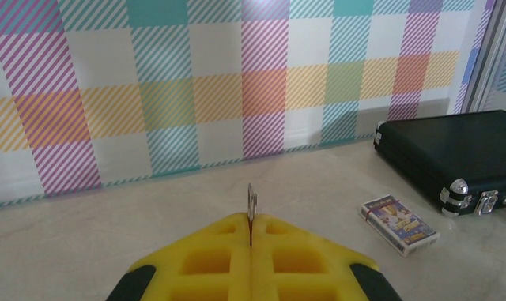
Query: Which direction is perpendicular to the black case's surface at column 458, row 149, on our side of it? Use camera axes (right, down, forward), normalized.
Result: (0.02, -0.84, -0.54)
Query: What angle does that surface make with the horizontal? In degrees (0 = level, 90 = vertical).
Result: 1°
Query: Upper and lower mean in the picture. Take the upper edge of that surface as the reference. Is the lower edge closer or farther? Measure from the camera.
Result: Closer
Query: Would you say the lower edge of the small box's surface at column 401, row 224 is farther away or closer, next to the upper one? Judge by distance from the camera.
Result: Closer
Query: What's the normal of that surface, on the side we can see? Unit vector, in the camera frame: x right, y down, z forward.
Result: (0.00, -0.84, -0.55)
